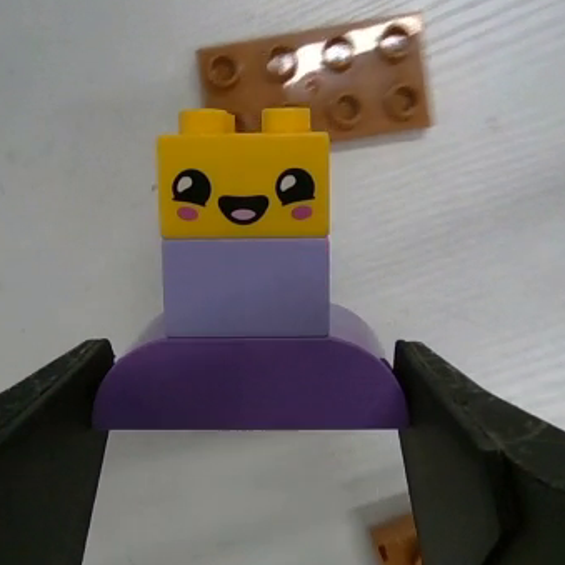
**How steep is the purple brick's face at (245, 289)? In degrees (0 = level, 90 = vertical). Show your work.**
Normal (right, down, forward): (-0.01, 0.23, -0.97)
Up: (-0.04, 0.09, -0.99)
Result: 8°

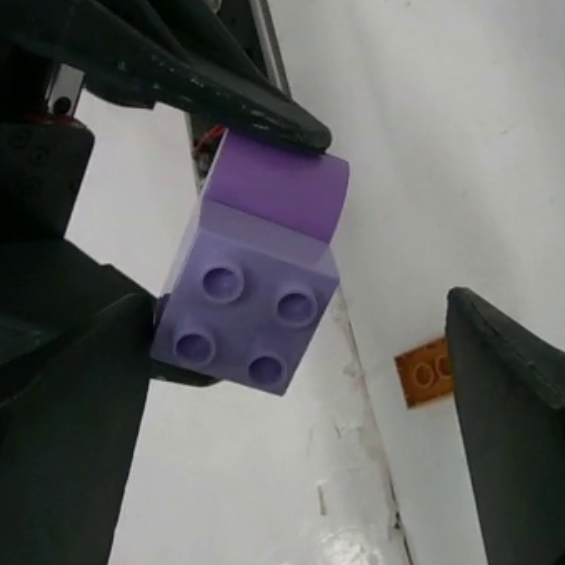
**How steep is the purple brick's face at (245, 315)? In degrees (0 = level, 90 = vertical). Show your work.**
Normal (right, down, forward): (-0.03, 0.42, -0.91)
Up: (-0.72, -0.10, -0.68)
Result: 53°

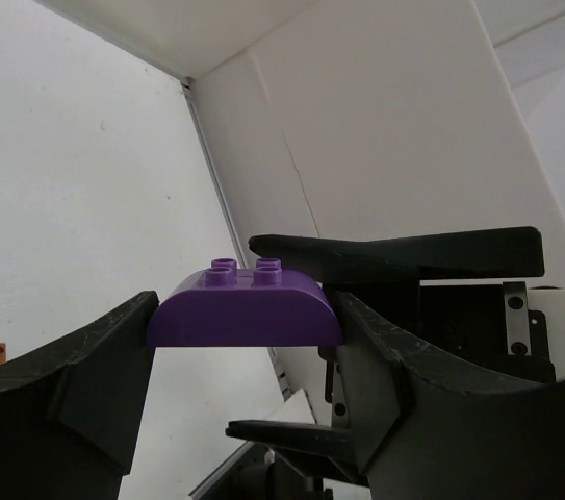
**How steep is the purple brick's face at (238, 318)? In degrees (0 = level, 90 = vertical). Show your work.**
Normal (right, down, forward): (0.03, 0.11, -0.99)
Up: (0.86, -0.33, -0.39)
Result: 68°

